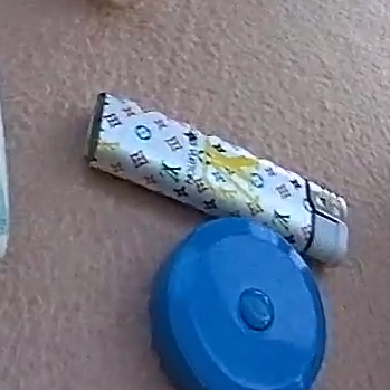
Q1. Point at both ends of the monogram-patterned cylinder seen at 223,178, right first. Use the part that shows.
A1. 351,237 and 90,127

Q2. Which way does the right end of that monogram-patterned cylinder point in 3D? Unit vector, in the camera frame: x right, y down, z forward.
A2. [0.89, 0.31, 0.33]

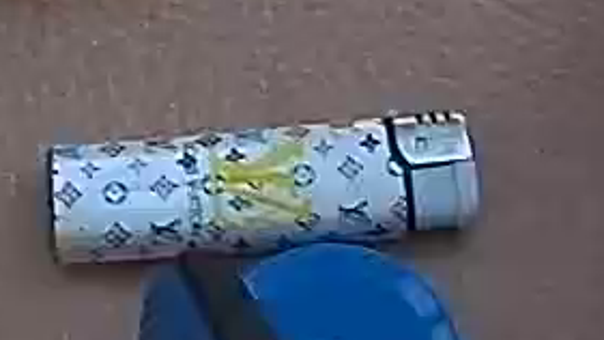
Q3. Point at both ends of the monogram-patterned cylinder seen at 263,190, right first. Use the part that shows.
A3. 475,163 and 49,211

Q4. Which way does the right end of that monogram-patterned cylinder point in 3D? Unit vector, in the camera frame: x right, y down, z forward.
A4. [0.99, -0.10, 0.12]

